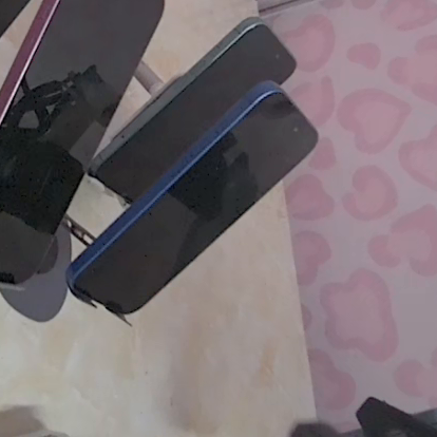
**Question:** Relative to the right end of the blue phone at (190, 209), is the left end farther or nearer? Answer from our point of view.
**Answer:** farther

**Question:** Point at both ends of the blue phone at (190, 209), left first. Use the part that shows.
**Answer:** (86, 310) and (297, 105)

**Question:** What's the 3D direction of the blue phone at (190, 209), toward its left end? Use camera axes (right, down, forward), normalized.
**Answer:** (-0.73, 0.68, 0.12)

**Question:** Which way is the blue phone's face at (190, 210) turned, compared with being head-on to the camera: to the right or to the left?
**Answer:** right

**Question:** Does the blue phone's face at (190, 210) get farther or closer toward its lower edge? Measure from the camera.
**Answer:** farther

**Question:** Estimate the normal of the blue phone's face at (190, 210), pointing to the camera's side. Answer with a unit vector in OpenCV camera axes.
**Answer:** (0.54, 0.67, -0.51)

